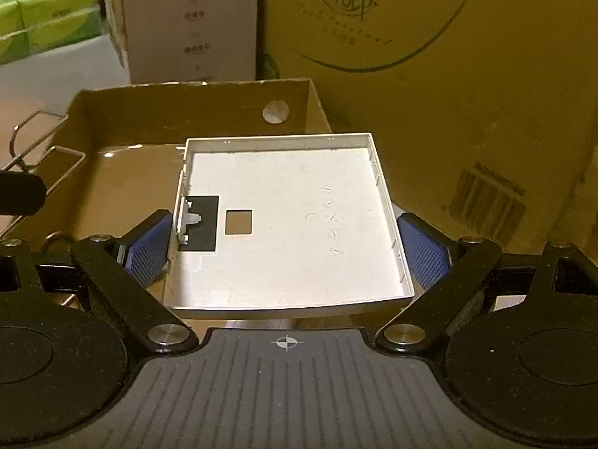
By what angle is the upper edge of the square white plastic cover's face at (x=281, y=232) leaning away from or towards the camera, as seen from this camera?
33 degrees away from the camera.
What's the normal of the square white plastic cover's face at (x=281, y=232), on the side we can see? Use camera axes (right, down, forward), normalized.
(0.02, -0.56, -0.83)
